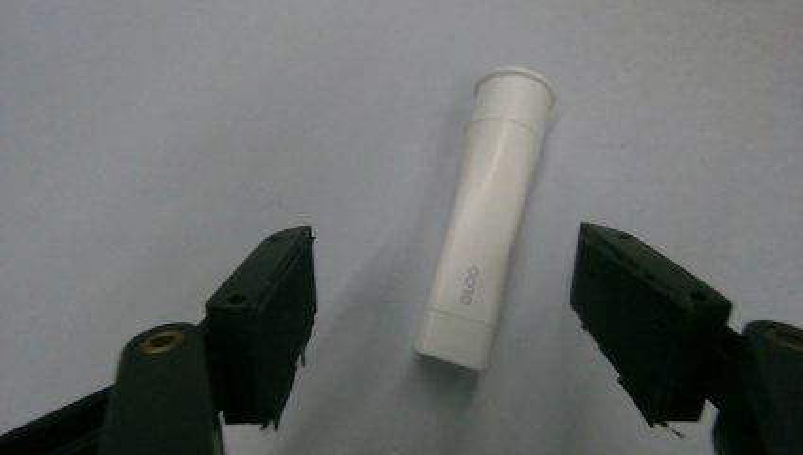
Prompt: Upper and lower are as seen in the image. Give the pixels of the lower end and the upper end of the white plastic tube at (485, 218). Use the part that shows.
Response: (449, 361) and (521, 68)

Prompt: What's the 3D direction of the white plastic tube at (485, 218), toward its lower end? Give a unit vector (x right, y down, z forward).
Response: [-0.28, 0.92, -0.26]

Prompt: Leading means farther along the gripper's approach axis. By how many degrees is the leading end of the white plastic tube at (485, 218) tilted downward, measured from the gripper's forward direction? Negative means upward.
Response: -57

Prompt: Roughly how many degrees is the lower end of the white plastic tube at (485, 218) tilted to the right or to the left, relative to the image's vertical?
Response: to the left by 14 degrees

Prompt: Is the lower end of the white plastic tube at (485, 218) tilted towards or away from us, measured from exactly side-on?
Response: towards us

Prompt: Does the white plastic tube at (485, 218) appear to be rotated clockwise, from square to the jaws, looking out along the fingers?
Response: yes

